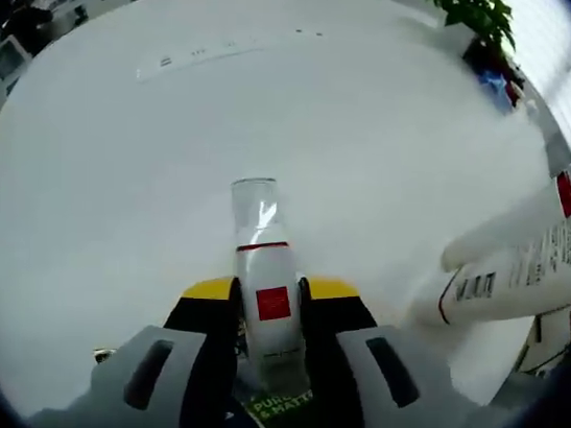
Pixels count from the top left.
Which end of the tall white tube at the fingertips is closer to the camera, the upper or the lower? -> the lower end
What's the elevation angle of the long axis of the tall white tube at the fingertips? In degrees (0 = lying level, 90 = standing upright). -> 8 deg
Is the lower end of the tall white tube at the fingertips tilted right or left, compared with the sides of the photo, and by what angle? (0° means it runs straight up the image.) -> 8 deg right
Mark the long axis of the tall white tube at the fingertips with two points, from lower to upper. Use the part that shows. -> [283, 396] and [252, 178]
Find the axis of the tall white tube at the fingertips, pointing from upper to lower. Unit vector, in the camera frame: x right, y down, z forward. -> x=0.17, y=0.88, z=-0.44
